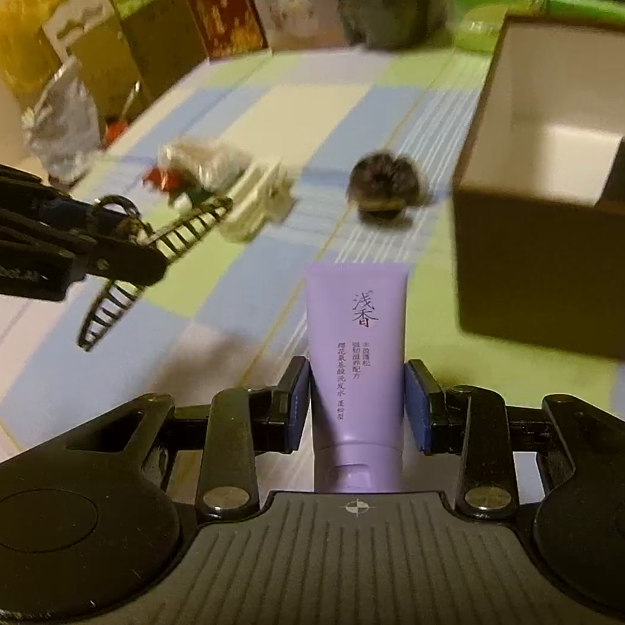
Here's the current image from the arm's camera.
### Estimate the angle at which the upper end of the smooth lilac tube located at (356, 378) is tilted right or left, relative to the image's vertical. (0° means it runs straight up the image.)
2° left.

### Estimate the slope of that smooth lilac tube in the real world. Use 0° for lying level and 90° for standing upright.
24°.

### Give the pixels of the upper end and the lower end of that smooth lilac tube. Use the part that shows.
(351, 263) and (361, 492)

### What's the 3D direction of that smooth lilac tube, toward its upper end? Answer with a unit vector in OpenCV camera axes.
(-0.02, -0.98, 0.20)

